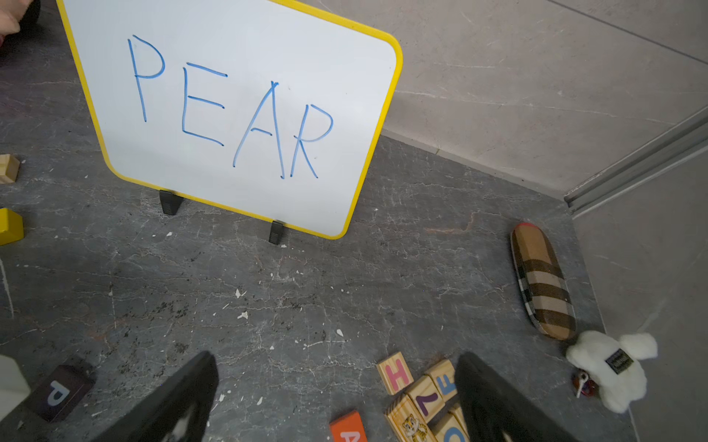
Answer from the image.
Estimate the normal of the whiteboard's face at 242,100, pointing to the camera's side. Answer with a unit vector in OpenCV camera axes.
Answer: x=-0.05, y=0.57, z=-0.82
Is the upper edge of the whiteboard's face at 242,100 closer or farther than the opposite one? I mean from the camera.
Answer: closer
